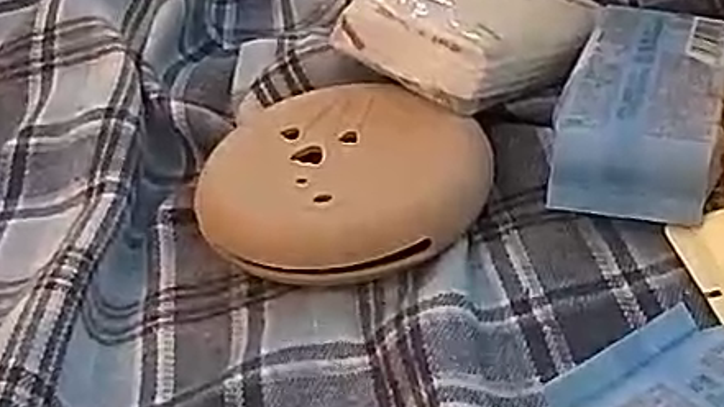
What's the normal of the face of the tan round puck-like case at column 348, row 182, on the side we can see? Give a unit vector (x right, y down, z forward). [-0.15, -0.80, -0.58]
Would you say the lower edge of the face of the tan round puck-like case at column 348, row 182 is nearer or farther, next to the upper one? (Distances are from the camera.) nearer
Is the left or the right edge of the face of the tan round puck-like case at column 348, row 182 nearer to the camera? right
